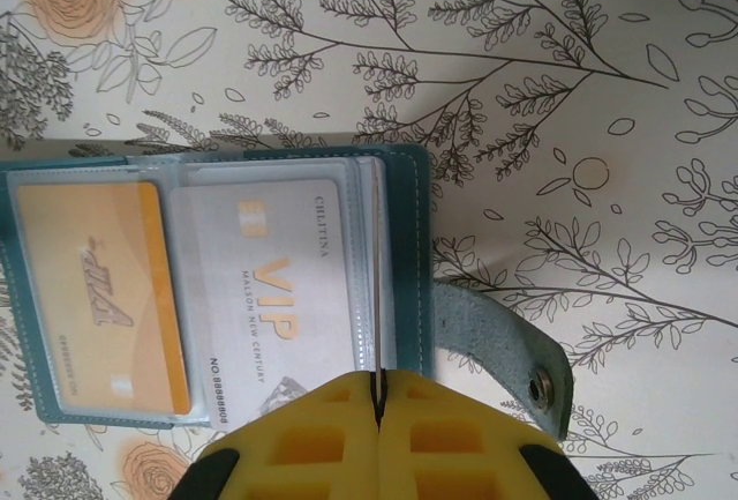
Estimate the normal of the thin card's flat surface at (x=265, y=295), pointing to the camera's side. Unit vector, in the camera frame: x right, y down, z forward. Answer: x=-0.21, y=0.29, z=-0.93
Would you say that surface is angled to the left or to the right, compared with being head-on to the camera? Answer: left
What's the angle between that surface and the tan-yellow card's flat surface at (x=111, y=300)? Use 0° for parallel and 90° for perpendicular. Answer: 0 deg
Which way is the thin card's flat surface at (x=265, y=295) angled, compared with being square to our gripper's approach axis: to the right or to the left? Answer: left
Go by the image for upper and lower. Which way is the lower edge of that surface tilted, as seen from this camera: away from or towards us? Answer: away
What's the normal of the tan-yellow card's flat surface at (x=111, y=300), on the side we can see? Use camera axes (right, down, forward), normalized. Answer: x=-0.22, y=0.29, z=-0.93
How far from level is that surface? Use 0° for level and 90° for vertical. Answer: 2 deg
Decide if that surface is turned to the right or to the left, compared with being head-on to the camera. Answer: left
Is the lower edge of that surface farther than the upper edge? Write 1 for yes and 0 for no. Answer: 1
